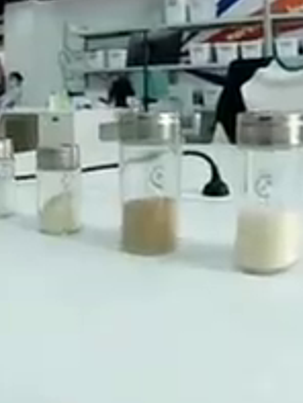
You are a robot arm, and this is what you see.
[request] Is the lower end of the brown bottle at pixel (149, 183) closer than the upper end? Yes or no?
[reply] No.
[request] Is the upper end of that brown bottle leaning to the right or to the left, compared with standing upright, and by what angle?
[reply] Right by 3 degrees.
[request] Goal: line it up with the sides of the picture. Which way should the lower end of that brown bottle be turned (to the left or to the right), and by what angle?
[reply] Turn it right by 2 degrees.
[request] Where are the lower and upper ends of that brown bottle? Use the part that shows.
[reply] (146, 254) and (152, 111)
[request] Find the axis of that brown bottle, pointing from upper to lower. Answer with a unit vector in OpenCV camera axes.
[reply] x=-0.04, y=0.98, z=0.21
